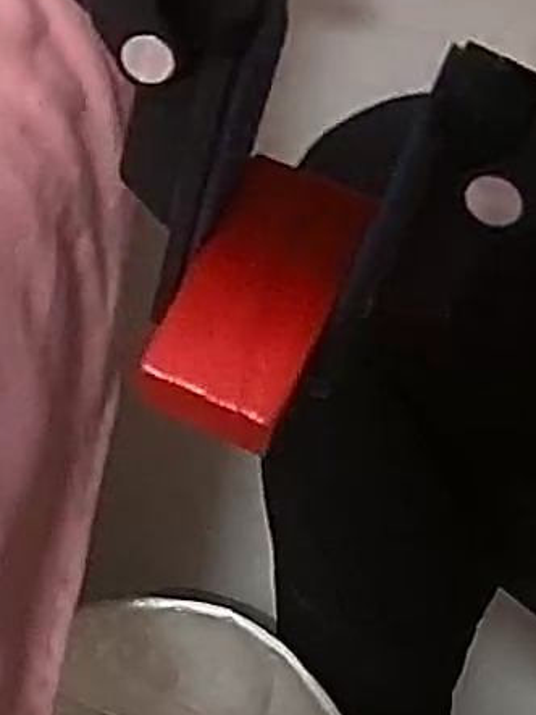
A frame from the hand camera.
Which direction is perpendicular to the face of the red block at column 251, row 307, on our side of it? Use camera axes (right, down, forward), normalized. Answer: (0.07, -0.27, -0.96)
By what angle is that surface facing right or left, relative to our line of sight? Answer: 3 deg right
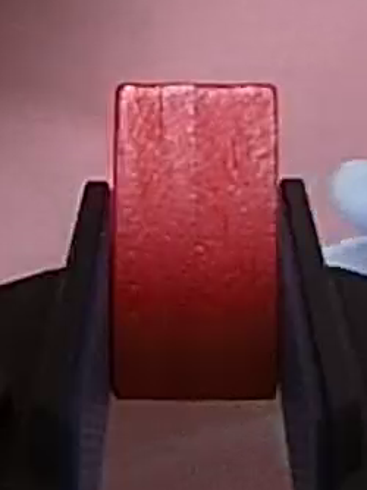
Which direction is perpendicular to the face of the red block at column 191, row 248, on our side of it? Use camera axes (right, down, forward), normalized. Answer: (-0.02, 0.01, -1.00)
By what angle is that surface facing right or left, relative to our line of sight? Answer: 0 deg
